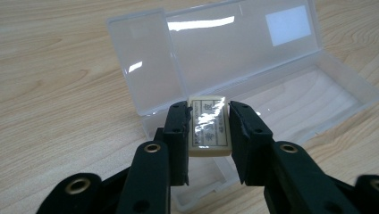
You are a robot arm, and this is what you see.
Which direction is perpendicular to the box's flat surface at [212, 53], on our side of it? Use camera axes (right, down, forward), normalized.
x=0.40, y=0.11, z=-0.91
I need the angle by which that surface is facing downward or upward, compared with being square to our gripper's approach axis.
11° upward
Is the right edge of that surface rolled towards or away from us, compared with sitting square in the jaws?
away from us
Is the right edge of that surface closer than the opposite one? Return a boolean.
false
